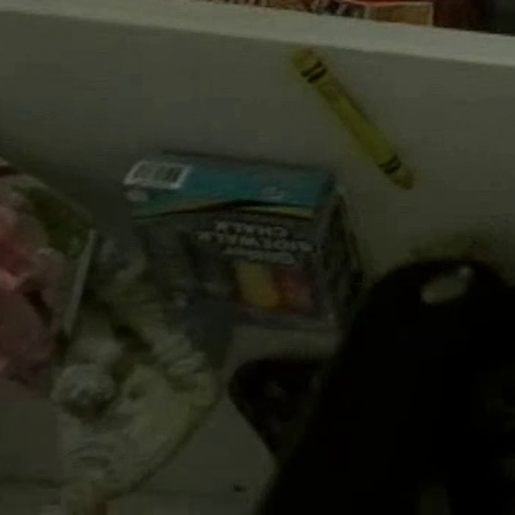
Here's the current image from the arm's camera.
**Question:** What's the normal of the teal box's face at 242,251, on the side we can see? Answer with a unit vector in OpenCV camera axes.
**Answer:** x=-0.37, y=0.73, z=-0.57

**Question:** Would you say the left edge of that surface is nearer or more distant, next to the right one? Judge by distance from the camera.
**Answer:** More distant.

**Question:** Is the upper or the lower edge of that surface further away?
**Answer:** The lower edge.

